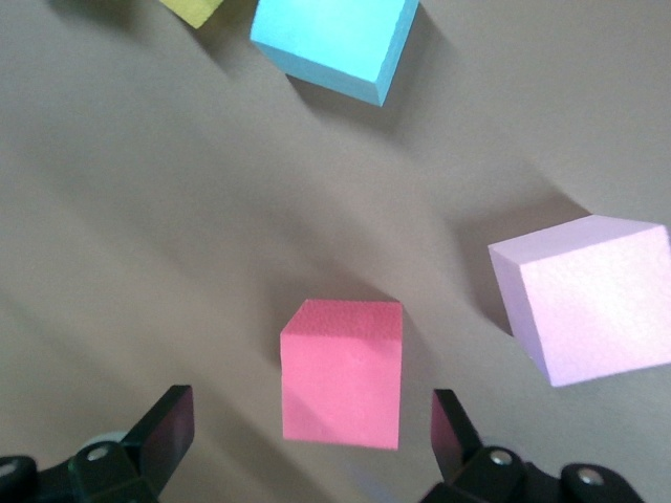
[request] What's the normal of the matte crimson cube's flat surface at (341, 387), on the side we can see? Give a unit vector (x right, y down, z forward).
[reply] [-0.16, 0.15, -0.98]
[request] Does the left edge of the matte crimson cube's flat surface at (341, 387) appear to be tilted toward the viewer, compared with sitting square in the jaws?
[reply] No
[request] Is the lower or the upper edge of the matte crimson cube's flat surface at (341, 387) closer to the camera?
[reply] Upper
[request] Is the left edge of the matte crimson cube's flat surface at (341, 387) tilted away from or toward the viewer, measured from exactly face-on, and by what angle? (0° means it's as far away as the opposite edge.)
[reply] Away by 9°
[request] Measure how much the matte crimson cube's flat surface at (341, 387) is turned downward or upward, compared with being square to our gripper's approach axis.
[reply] Down by 4°
